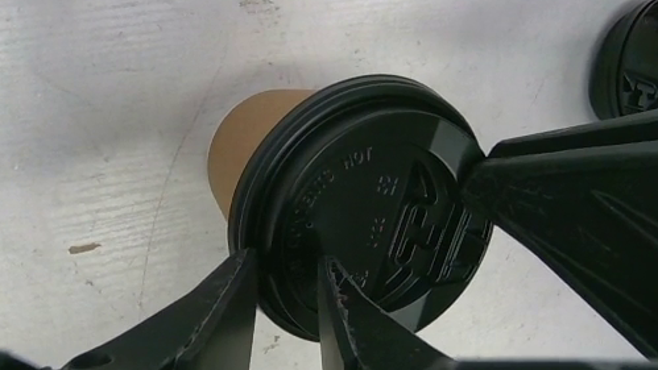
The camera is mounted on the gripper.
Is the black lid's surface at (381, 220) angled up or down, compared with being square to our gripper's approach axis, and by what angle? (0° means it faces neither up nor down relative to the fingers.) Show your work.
Normal (right, down, forward): [0.43, 0.31, -0.85]
Fingers: [-0.02, -0.75, 0.66]
Result: 29° up

